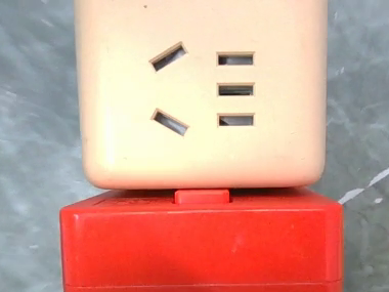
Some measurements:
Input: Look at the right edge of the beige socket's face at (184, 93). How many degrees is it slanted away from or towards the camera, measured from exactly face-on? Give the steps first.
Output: Normal (right, down, forward): [-0.05, -0.07, -1.00]
Result: Towards the camera by 4°.
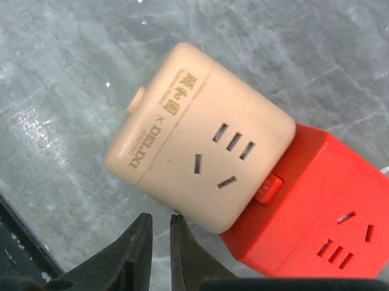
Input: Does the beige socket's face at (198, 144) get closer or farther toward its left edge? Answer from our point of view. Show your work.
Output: Normal (right, down, forward): [0.14, 0.16, -0.98]
Result: Closer.
